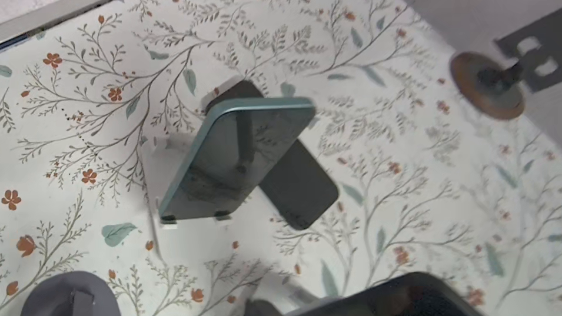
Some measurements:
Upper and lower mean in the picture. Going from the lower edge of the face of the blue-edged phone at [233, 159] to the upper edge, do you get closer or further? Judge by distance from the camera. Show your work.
Normal (right, down, forward): x=0.38, y=0.83, z=-0.41
Result: Closer.
